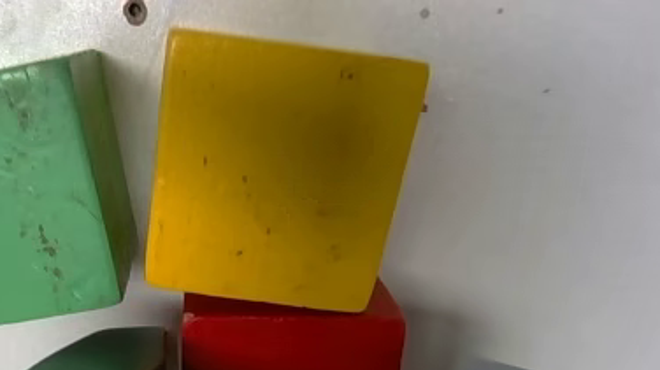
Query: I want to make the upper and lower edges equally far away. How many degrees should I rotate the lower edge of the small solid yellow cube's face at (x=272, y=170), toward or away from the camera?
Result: Turn it 7 deg toward the camera
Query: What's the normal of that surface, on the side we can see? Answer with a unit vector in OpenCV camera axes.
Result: [0.16, 0.15, -0.98]
